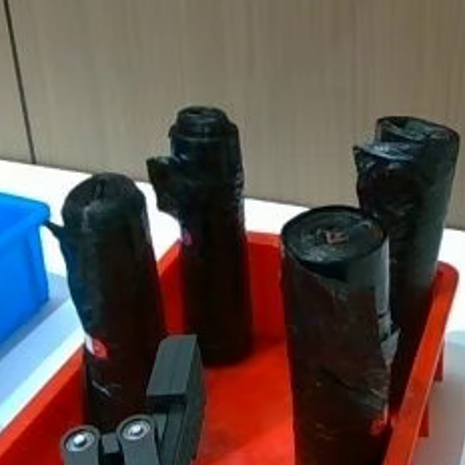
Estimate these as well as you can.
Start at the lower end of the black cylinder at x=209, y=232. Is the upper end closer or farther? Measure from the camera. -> Closer.
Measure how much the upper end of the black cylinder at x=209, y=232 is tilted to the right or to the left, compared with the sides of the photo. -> 7° to the left.
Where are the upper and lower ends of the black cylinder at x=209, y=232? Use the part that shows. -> x=194, y=106 and x=226, y=363
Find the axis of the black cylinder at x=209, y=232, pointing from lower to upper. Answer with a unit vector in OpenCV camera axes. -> x=-0.10, y=-0.86, z=-0.50
